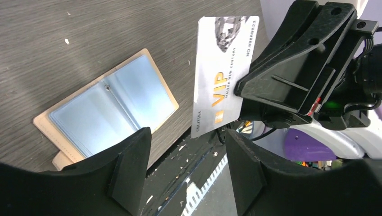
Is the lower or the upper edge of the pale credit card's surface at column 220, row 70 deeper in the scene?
Lower
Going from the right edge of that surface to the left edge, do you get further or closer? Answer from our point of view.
Closer
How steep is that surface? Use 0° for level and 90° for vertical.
25 degrees
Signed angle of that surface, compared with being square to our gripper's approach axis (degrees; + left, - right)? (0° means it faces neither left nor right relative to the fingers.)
-37
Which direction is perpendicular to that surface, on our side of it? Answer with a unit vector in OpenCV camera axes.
x=0.59, y=0.44, z=-0.68
